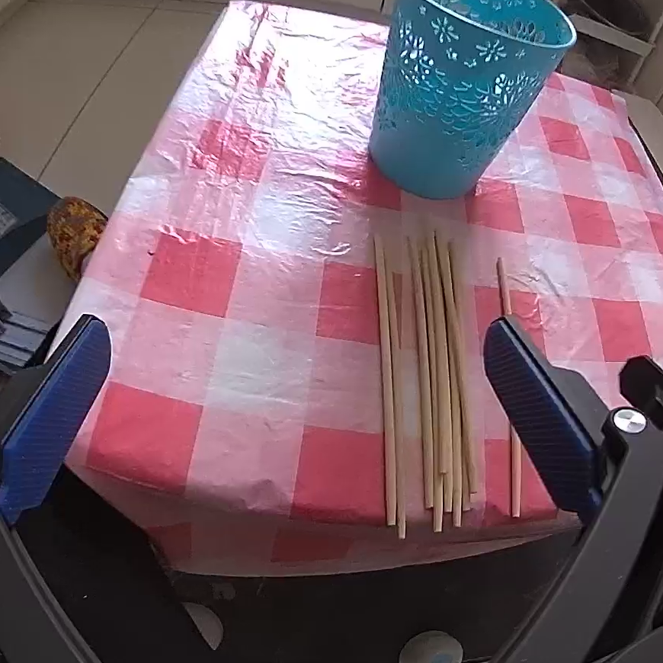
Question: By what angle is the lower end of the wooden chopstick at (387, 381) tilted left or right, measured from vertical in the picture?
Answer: Right by 2°

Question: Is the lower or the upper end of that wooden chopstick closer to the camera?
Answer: The lower end

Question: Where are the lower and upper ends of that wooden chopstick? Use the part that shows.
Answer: (390, 525) and (378, 235)

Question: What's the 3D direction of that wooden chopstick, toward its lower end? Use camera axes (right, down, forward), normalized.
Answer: (-0.01, 0.89, -0.45)

